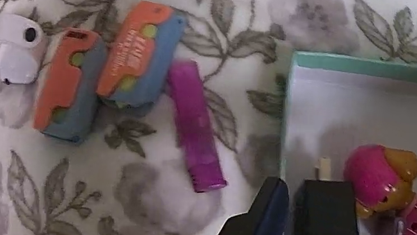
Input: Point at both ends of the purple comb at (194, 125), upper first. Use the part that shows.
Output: (181, 59) and (211, 191)
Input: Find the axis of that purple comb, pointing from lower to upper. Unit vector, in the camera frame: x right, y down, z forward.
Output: x=-0.22, y=-0.91, z=0.35
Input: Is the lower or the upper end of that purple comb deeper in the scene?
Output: upper
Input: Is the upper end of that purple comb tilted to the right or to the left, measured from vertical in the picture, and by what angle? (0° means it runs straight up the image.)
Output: 13° left
